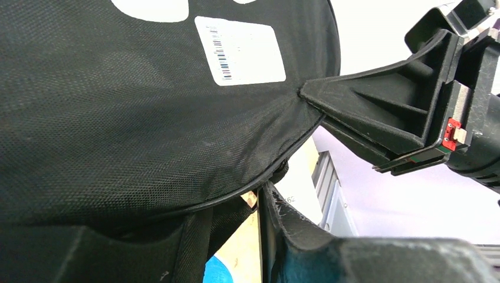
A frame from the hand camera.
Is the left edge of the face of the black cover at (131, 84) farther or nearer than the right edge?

nearer

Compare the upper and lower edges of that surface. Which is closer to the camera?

lower

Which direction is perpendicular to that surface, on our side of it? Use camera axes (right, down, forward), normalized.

(0.66, -0.27, -0.70)

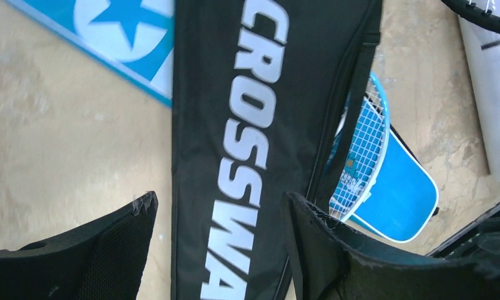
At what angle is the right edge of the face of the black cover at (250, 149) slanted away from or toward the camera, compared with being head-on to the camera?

6° away

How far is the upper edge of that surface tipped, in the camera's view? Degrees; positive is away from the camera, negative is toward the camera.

-1

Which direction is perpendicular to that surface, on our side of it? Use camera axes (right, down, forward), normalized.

(0.10, 0.02, -0.99)

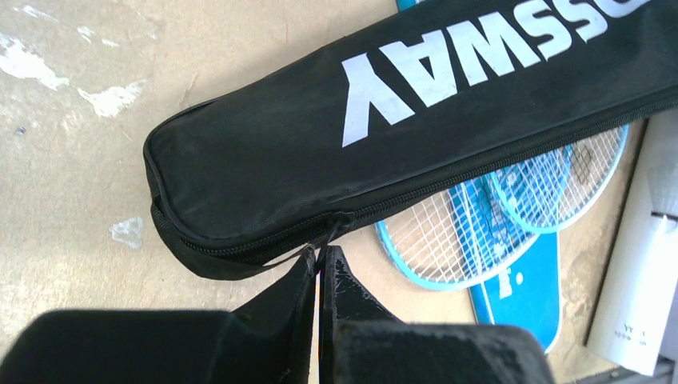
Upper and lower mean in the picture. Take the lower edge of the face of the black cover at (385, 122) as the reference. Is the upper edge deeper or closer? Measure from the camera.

deeper

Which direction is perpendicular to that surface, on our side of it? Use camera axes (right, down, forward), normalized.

(0.06, -0.47, -0.88)

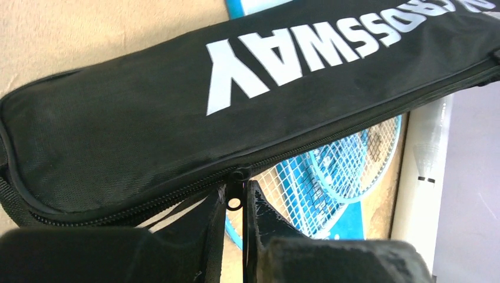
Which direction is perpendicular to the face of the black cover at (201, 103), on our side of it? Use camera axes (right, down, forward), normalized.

(0.20, -0.49, -0.85)

